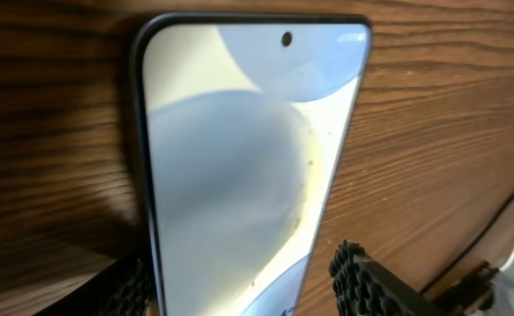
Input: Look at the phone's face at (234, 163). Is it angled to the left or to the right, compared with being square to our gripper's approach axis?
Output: Right.
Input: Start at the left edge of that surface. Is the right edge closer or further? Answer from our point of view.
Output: Further.
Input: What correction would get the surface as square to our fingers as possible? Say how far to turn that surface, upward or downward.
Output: Turn it 6° up.
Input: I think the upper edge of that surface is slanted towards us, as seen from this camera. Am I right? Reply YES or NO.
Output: YES
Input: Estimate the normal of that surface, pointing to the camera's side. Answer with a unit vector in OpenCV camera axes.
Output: [0.52, 0.48, -0.71]
